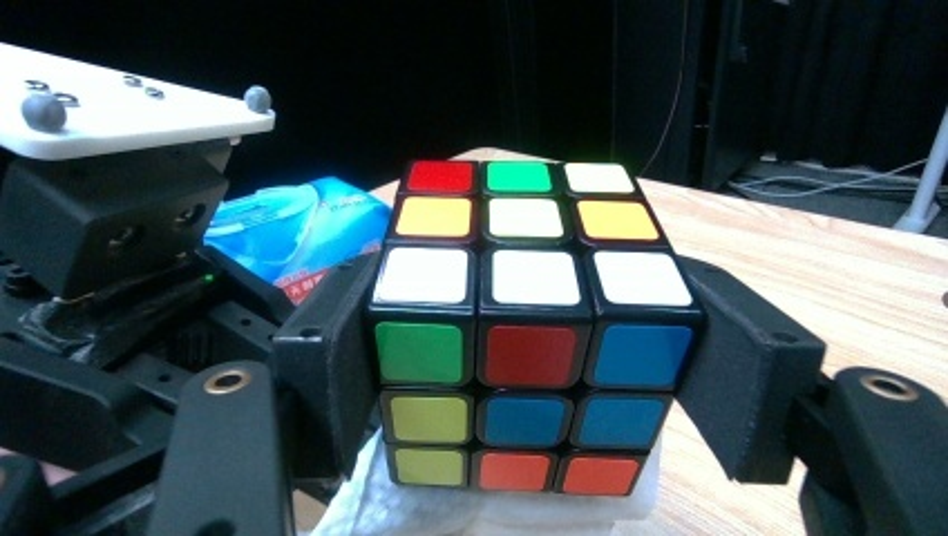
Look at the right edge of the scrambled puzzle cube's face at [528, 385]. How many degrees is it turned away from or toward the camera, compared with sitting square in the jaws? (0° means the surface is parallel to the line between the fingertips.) 1° toward
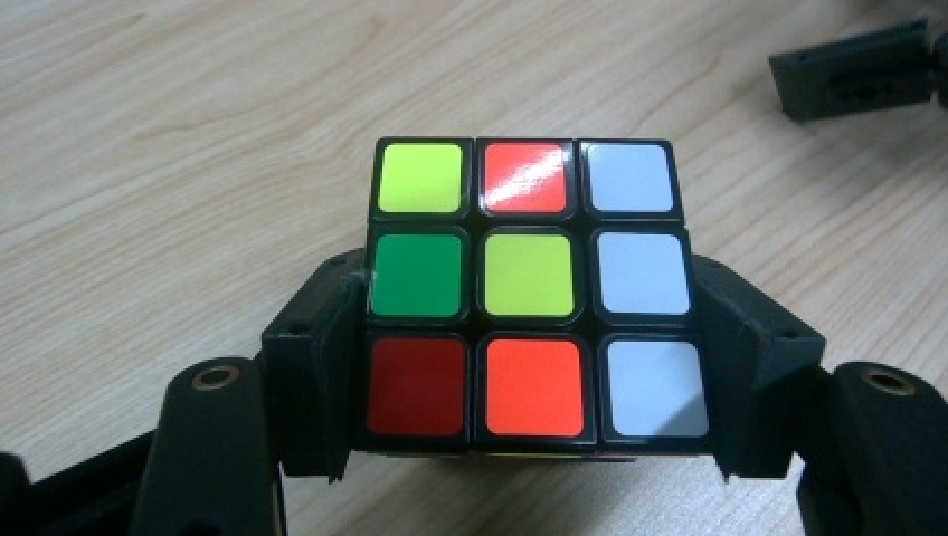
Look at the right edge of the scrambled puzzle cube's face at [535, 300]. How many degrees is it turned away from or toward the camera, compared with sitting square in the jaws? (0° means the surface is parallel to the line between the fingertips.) 1° toward
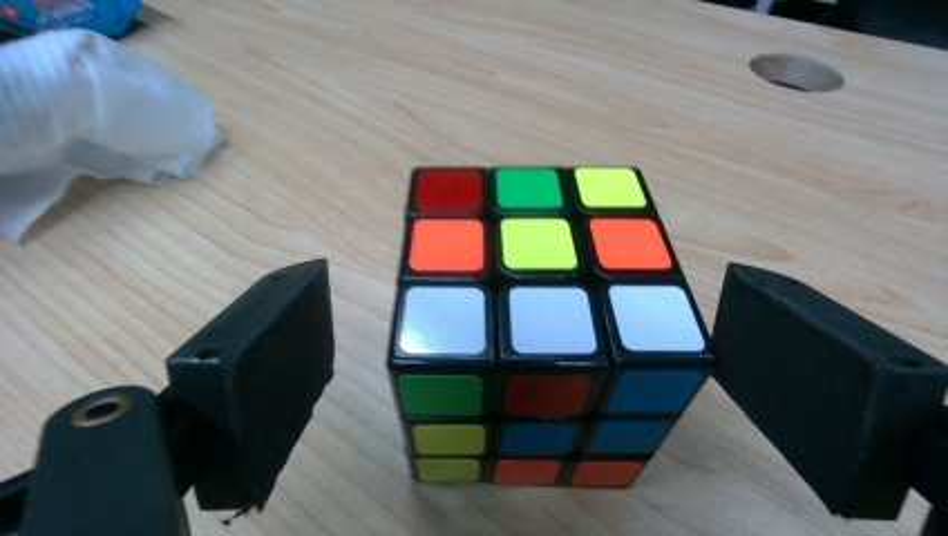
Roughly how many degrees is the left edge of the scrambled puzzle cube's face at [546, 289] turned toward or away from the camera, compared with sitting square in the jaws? 1° toward
